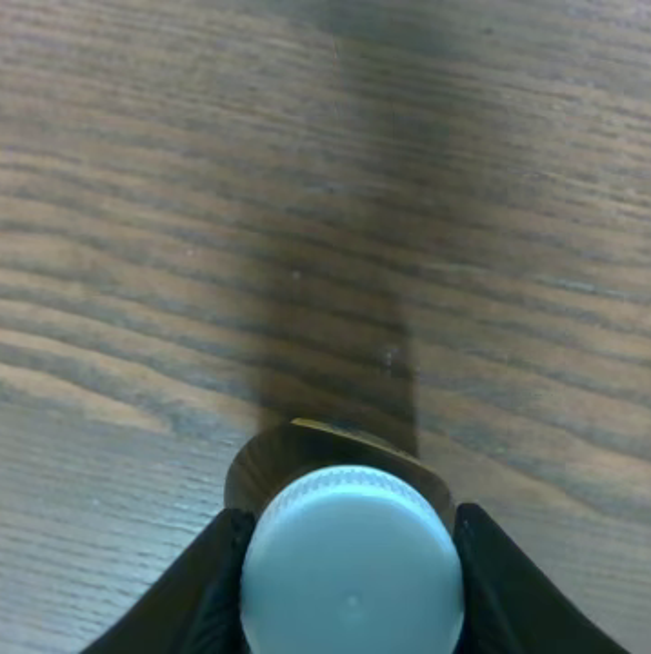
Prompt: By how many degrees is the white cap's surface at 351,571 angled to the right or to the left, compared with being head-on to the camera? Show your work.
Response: Normal (right, down, forward): (0.01, -0.11, -0.99)
Result: right by 3 deg

